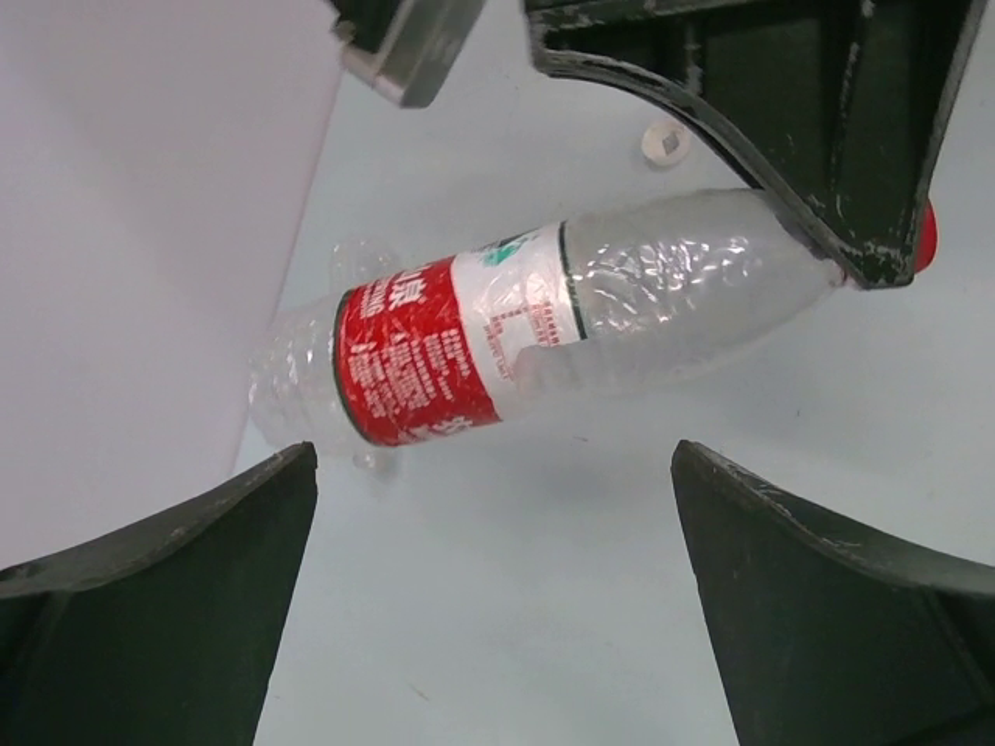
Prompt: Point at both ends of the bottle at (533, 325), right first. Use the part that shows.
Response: (835, 235) and (250, 409)

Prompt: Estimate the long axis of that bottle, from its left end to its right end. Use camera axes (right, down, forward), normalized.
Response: x=0.94, y=-0.27, z=-0.21

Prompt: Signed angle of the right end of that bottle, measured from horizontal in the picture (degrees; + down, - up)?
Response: -17

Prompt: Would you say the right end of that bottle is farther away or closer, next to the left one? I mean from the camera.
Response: Closer.

